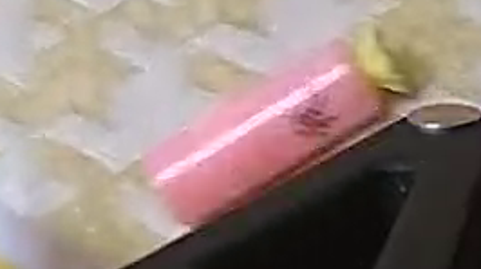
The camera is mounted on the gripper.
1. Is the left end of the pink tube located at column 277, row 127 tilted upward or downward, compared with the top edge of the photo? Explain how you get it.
Ends: left column 158, row 197; right column 398, row 57
Result: down
